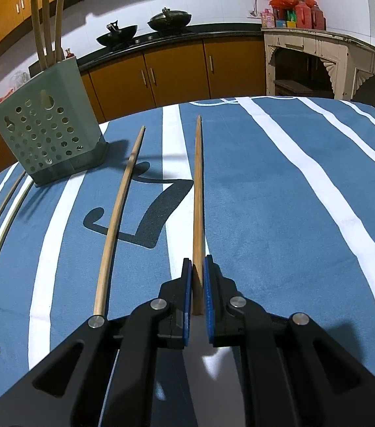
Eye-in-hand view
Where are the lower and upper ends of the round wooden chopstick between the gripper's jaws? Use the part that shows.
x=198, y=314 and x=199, y=115
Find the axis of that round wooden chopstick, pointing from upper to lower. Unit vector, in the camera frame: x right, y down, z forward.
[-0.04, 0.77, -0.64]
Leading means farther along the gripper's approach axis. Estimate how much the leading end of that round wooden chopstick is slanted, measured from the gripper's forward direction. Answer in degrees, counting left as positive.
0
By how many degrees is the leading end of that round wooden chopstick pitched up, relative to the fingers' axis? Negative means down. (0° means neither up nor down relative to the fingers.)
35
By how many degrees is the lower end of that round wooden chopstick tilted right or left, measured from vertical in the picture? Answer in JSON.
{"direction": "none", "degrees": 0}
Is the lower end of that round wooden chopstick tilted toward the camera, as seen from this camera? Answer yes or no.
yes
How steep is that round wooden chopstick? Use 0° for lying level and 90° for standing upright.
0 degrees
